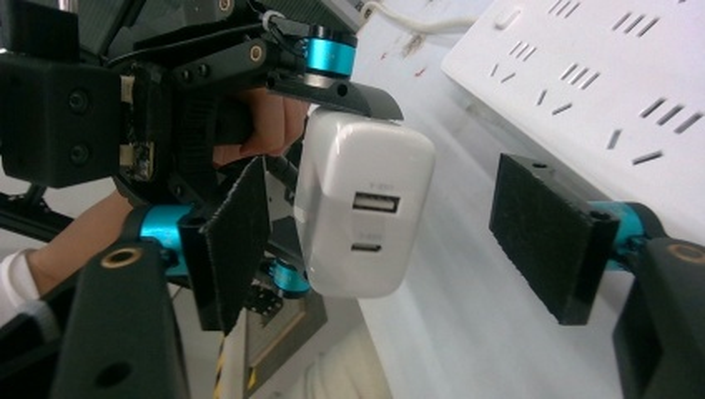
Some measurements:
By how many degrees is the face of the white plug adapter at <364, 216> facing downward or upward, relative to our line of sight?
Downward by 20°

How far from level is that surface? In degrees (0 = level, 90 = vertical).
75°

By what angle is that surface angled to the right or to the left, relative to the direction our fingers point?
To the right by 5°

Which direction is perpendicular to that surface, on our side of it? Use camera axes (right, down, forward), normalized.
(0.08, 0.30, -0.95)

